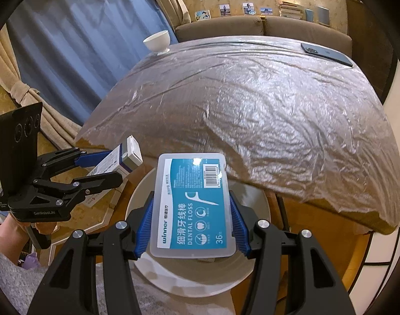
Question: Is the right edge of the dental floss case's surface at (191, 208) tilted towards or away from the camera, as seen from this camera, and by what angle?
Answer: 1 degree away.

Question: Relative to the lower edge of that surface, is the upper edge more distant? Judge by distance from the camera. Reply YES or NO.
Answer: YES

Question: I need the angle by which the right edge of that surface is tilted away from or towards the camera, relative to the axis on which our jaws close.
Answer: 1 degree away.

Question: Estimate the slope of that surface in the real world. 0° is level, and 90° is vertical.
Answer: 20 degrees.

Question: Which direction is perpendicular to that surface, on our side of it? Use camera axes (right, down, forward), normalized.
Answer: x=0.06, y=-0.56, z=-0.82

